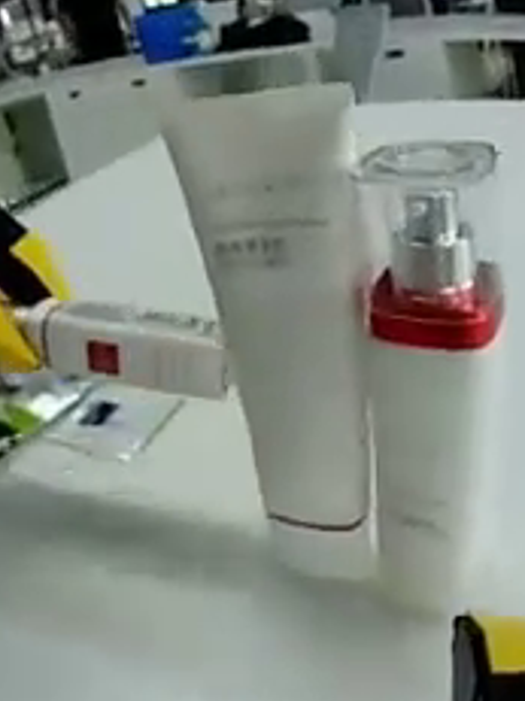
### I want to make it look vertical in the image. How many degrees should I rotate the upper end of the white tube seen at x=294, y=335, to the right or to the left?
turn it to the right by 8°

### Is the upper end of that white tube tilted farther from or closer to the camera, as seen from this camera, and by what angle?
closer to the camera by 30°

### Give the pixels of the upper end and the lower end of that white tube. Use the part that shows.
x=252, y=88 and x=321, y=583

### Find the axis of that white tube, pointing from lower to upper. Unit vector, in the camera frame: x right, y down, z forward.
x=-0.15, y=-0.88, z=-0.45

